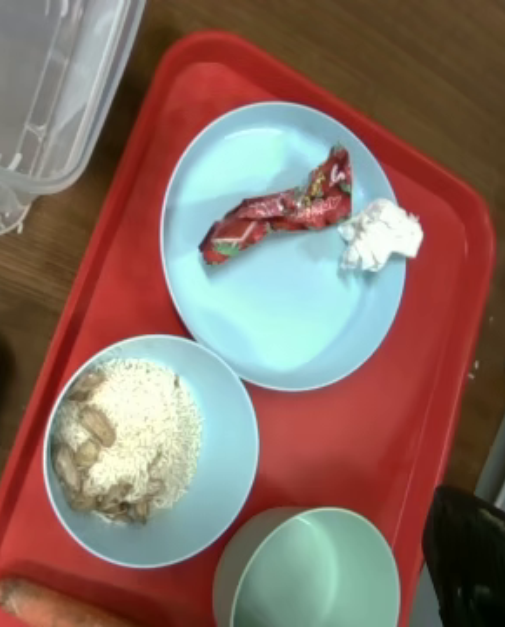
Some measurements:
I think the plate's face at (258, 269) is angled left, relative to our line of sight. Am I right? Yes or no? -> no
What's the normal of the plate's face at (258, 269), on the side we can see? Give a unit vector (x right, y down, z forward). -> [0.52, -0.03, -0.85]
